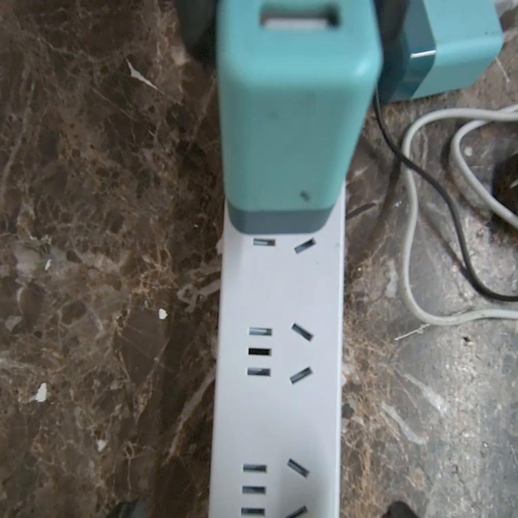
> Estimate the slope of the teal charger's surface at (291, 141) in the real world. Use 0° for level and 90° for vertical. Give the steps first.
Normal (right, down, forward): x=0.00, y=0.88, z=-0.47
Up: x=0.05, y=-0.25, z=-0.97
Result: 76°
